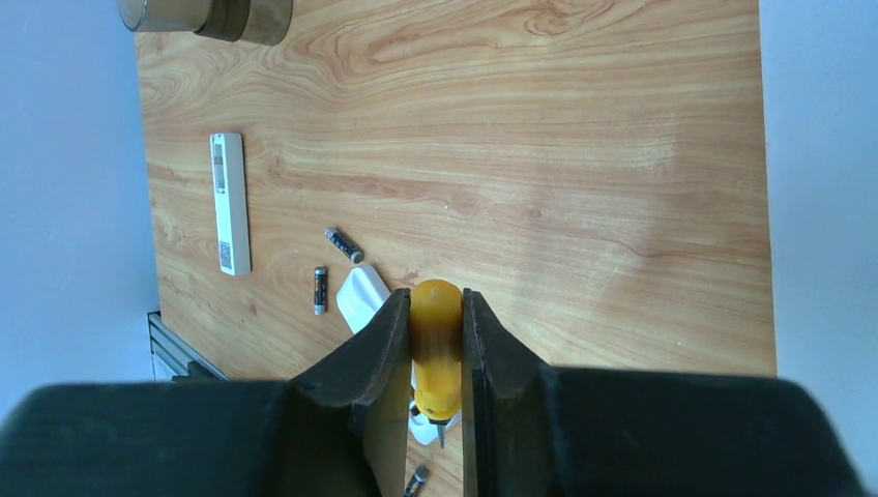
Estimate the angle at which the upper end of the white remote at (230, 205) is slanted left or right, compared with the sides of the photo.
4 degrees left
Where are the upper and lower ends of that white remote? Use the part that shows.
(225, 132) and (235, 275)
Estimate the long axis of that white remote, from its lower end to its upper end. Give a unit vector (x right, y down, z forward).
(0.00, -0.99, -0.17)
